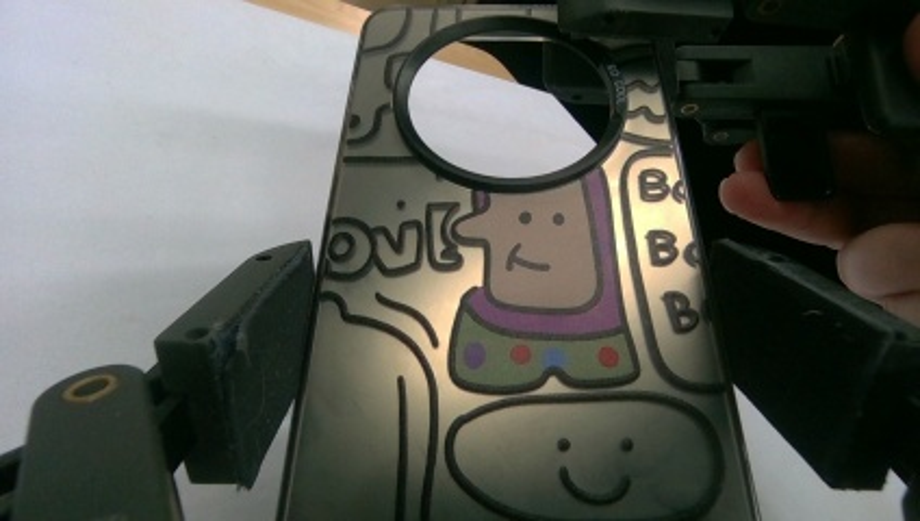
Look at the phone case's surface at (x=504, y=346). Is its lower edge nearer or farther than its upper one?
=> nearer
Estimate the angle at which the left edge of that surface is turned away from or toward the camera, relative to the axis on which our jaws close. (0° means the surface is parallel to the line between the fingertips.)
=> 3° away from the camera
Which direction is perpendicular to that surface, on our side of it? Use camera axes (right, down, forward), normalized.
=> (-0.05, -0.36, -0.93)
